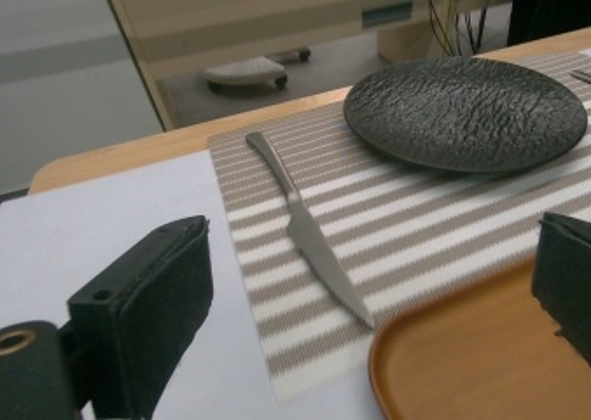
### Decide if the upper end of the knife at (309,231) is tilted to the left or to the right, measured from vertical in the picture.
Left.

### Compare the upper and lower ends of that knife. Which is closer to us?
Lower.

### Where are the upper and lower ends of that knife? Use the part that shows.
(257,130) and (362,333)

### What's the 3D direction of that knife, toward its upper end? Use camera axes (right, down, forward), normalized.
x=-0.31, y=-0.62, z=0.72

